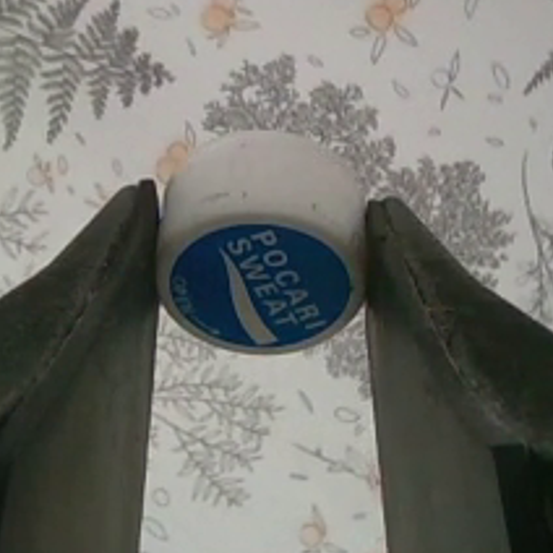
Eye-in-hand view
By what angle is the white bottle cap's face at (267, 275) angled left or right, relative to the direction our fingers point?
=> 3° left
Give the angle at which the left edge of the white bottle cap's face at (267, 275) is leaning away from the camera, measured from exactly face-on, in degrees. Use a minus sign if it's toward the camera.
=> 5
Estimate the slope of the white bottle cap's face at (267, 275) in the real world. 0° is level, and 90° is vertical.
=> 42°
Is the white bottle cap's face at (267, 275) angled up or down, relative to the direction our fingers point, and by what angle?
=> 14° up
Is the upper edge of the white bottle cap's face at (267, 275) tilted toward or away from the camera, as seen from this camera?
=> toward the camera
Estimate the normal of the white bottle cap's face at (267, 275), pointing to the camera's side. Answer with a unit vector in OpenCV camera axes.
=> [-0.06, 0.72, -0.69]
